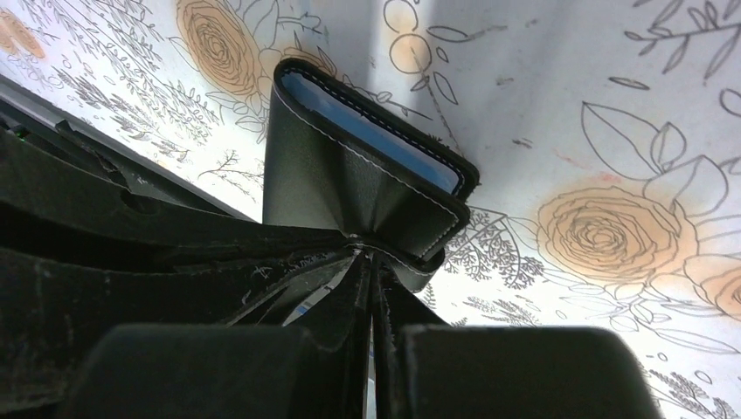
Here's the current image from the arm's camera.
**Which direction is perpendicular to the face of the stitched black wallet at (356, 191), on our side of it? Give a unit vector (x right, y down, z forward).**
(-0.48, 0.65, -0.58)

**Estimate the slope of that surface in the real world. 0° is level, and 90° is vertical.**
2°

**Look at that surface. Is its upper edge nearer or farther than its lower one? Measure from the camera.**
Nearer

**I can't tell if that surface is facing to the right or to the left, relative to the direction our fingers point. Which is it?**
Left

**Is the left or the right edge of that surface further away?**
Left

